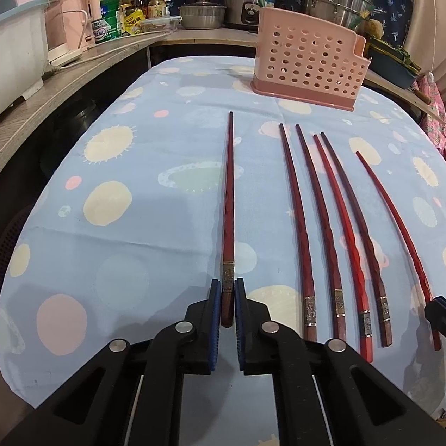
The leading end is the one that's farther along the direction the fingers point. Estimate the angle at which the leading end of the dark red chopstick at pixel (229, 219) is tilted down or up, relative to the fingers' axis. 43 degrees up
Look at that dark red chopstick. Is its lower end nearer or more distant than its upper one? nearer
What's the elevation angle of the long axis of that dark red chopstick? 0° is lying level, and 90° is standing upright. 1 degree
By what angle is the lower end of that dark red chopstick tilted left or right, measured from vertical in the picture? 1 degree left
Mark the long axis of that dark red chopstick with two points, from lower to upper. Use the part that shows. (227, 327) and (230, 111)
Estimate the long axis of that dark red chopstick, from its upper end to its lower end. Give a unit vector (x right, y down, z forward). [-0.03, 0.83, -0.55]
